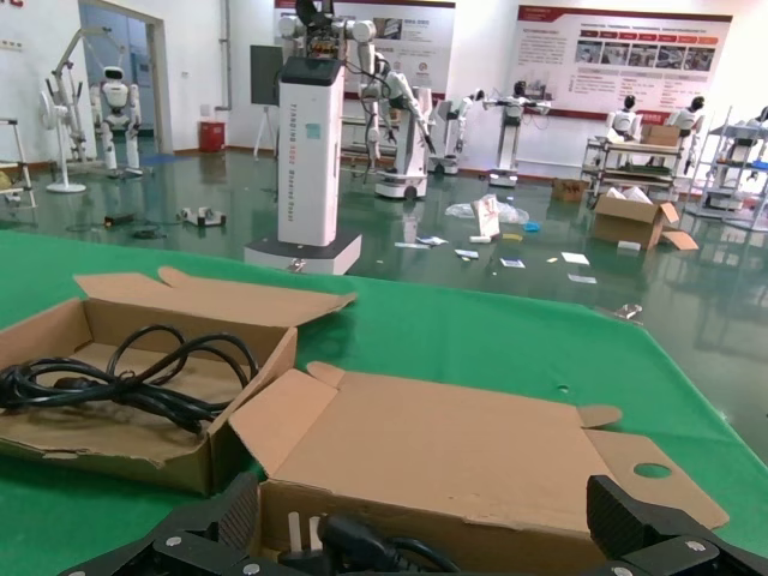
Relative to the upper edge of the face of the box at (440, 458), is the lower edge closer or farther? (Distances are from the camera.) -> Closer
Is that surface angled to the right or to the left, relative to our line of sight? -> Right
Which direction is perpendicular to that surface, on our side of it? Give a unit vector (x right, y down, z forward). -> (0.10, -0.98, -0.15)
